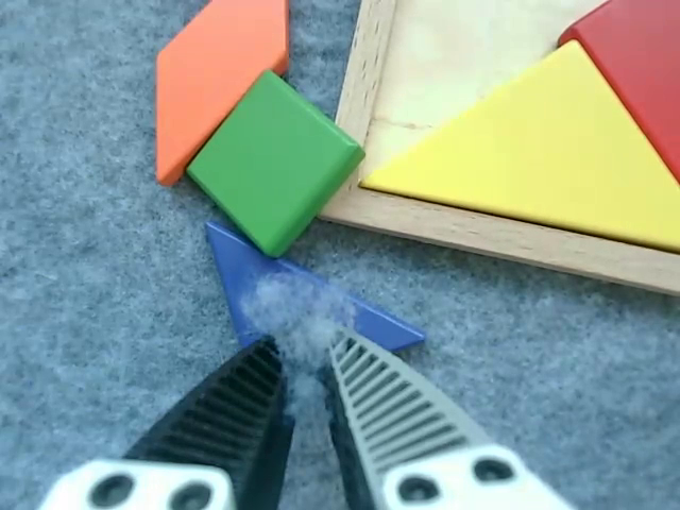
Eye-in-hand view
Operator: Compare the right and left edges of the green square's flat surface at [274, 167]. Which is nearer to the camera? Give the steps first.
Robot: Normal (right, down, forward): x=-0.30, y=-0.08, z=-0.95
Result: the right edge
